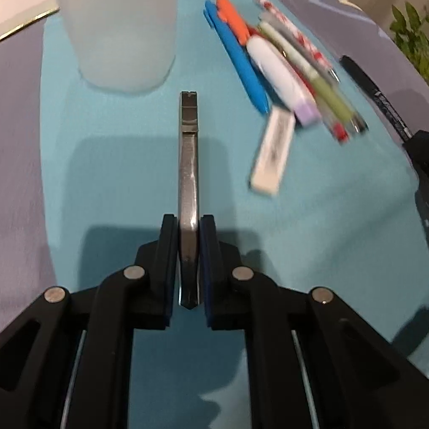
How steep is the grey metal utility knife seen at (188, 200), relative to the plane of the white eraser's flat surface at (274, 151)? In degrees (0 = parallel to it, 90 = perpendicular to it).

6°.

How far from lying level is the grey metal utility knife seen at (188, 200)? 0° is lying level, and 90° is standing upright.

8°.

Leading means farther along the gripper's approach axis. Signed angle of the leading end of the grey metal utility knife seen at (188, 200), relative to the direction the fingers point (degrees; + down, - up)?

-55

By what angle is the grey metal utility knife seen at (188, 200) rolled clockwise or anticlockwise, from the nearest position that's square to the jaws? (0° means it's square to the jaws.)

0°.

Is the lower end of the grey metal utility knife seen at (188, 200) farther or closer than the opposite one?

Closer.

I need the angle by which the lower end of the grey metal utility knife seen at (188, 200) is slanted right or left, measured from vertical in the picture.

0°.

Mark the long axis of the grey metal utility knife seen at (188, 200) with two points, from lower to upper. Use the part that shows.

(188, 309) and (188, 91)

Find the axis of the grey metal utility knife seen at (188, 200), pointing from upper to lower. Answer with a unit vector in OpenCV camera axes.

x=0.02, y=0.99, z=-0.12

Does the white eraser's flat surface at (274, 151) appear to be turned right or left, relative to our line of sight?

Right.

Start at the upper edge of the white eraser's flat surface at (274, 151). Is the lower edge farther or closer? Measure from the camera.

Closer.

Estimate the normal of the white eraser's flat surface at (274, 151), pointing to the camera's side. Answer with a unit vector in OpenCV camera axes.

x=0.15, y=-0.22, z=-0.96

